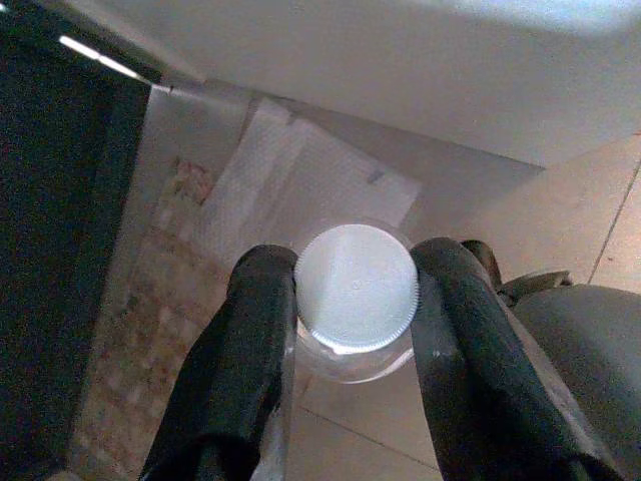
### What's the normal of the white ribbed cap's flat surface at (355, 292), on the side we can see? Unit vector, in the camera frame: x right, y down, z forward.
x=-0.05, y=-0.23, z=-0.97

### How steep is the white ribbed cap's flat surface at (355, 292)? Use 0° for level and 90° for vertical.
22°

